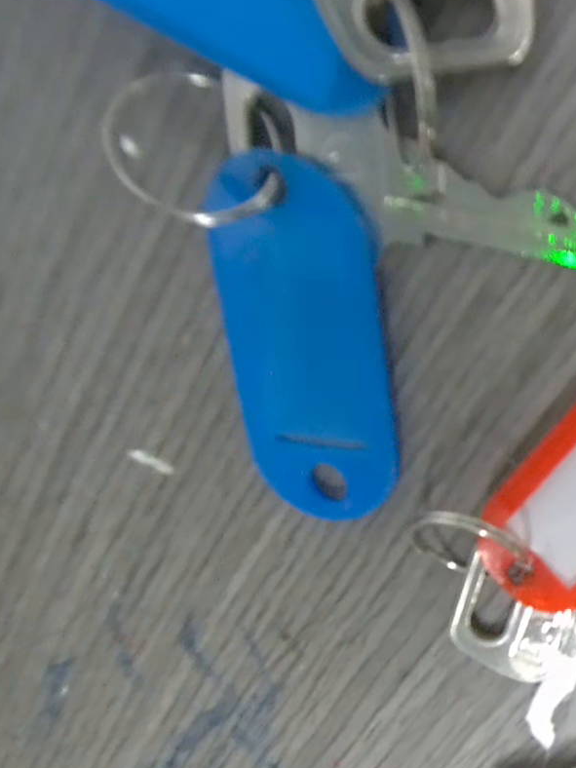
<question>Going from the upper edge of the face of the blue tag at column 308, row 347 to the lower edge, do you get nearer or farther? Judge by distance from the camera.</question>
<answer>Farther</answer>
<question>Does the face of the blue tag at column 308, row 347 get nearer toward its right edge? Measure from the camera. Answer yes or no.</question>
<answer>Yes</answer>
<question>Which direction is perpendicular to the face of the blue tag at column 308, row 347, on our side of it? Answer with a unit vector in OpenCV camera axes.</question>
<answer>x=-0.53, y=0.28, z=-0.80</answer>
